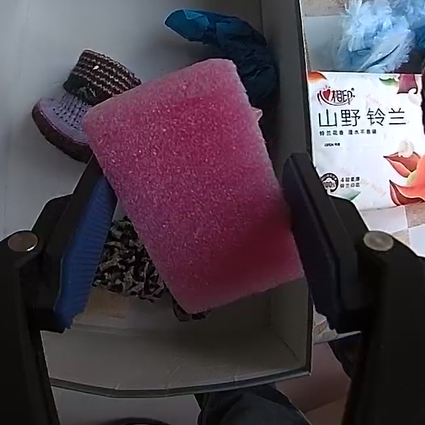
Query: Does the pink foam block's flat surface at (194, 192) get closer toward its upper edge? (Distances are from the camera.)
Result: Yes.
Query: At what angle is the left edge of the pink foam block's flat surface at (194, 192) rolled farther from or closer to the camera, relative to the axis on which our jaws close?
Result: 1 degree closer.
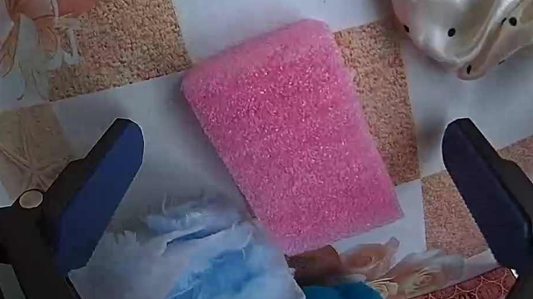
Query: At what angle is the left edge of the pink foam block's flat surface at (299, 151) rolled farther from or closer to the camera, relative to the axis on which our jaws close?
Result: 0 degrees.
